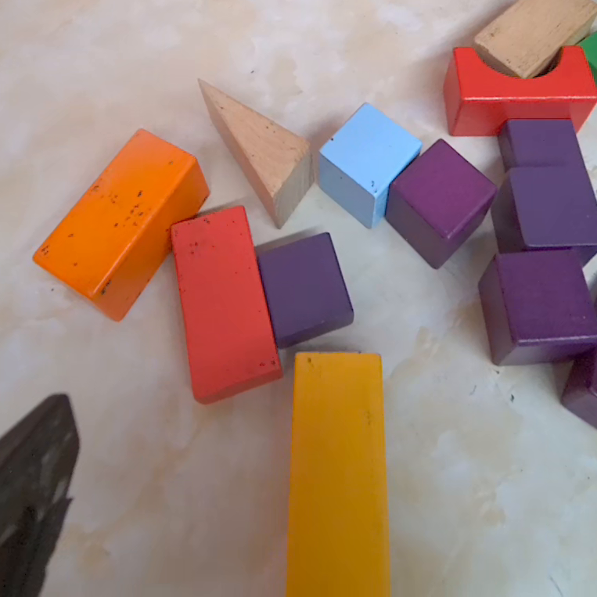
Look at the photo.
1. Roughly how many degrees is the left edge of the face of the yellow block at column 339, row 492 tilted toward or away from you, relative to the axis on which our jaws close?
1 deg away
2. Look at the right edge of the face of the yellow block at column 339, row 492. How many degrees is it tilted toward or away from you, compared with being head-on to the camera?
1 deg toward
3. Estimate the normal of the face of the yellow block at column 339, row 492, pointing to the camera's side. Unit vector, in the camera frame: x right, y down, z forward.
[-0.08, -0.35, -0.93]
